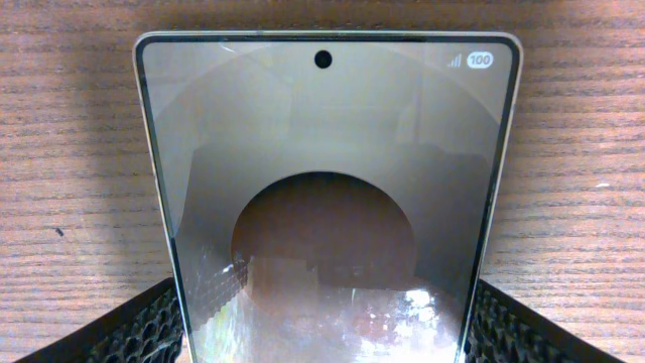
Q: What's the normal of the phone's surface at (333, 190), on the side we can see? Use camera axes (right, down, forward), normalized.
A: (-0.02, 0.36, -0.93)
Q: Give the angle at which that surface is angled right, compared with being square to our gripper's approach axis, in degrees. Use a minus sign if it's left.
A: -1
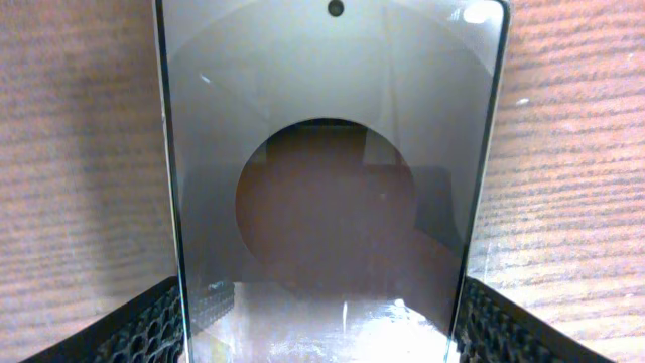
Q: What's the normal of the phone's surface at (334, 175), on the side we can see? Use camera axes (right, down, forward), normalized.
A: (0.05, 0.28, -0.96)
